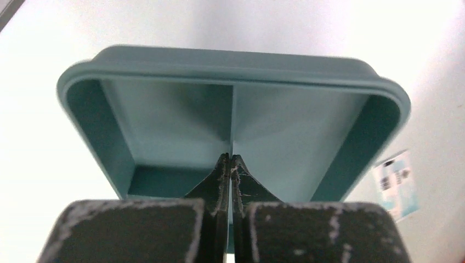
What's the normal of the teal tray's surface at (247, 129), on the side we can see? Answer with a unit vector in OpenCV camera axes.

x=-0.07, y=0.68, z=-0.73

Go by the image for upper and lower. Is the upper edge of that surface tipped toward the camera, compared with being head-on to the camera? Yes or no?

yes

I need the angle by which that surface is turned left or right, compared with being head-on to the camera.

left by 1°

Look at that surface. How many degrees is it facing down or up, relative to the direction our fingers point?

up by 6°

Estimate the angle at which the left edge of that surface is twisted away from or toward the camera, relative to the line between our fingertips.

away by 4°

